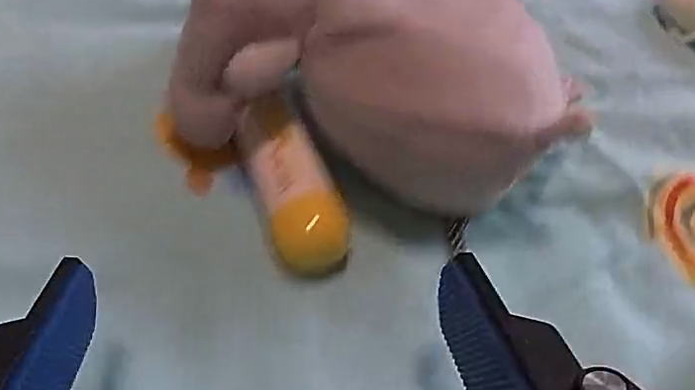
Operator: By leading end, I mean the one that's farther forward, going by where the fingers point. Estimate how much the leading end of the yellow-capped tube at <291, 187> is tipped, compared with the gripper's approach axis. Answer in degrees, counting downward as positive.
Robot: -44
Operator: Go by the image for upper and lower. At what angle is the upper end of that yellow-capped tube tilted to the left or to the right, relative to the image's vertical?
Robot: 21 deg to the left
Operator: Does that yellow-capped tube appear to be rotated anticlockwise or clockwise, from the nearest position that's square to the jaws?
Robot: Anticlockwise
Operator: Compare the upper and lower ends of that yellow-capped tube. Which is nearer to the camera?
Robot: The lower end
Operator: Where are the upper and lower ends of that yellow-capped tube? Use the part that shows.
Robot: <258, 97> and <325, 276>
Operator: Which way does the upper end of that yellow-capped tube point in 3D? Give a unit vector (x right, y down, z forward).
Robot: (-0.36, -0.88, 0.32)
